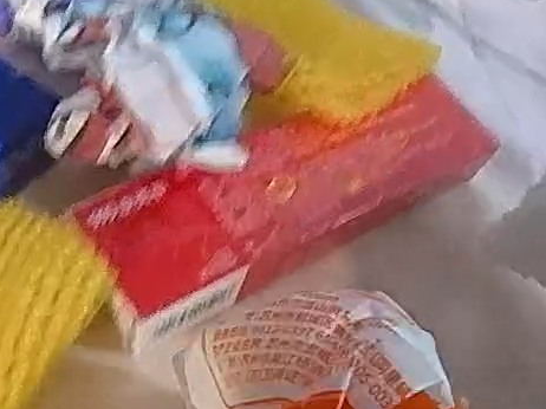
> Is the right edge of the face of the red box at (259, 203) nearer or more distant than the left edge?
more distant
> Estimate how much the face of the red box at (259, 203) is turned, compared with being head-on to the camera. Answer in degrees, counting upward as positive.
35
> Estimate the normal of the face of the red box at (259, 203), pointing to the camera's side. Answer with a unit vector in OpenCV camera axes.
(0.19, -0.57, -0.80)
